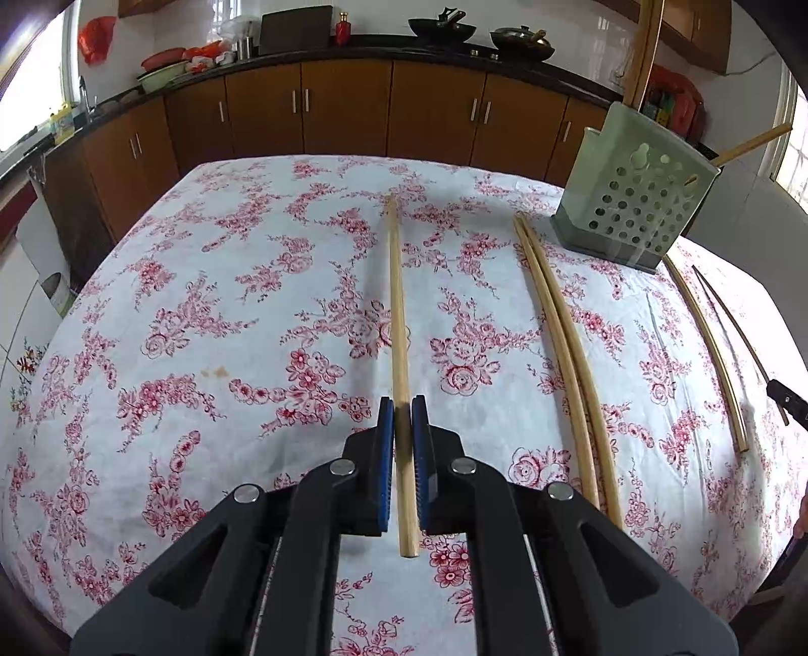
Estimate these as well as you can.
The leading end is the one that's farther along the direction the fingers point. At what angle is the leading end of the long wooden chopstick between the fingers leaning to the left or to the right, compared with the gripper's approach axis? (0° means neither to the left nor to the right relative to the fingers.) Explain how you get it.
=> Ends: upper <392, 195>; lower <410, 558>
Axis, lower to upper (right, down, forward): x=-0.05, y=-0.75, z=0.66
Fingers: x=-0.01, y=-0.26, z=0.96
Result: Left by 3°
